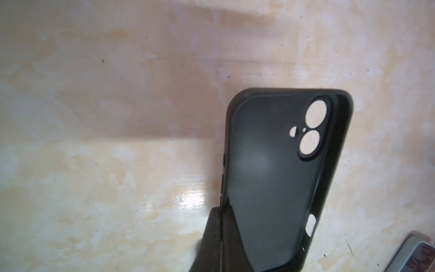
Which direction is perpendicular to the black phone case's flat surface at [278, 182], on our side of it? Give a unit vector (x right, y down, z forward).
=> [0.21, 0.36, -0.91]
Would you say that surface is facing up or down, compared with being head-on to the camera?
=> Down.
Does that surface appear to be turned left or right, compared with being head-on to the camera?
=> Right.
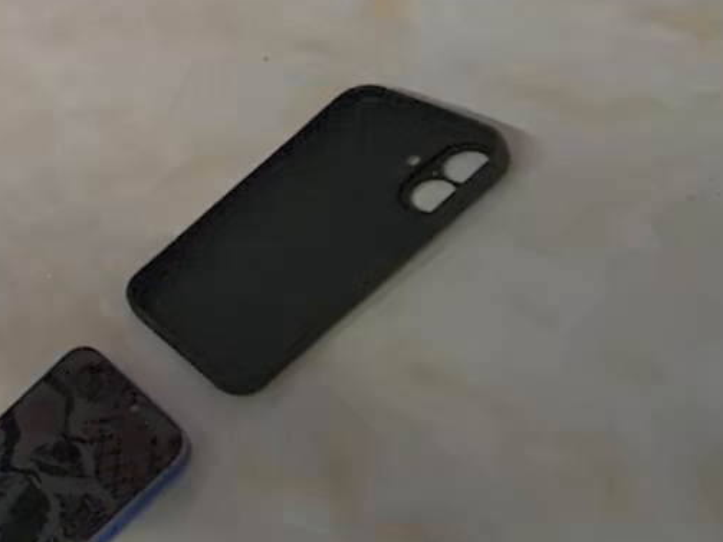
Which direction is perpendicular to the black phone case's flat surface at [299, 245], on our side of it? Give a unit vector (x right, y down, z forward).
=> [-0.20, -0.56, -0.80]
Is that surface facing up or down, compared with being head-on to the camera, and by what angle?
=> Up by 36 degrees.
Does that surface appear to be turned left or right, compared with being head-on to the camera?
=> Left.
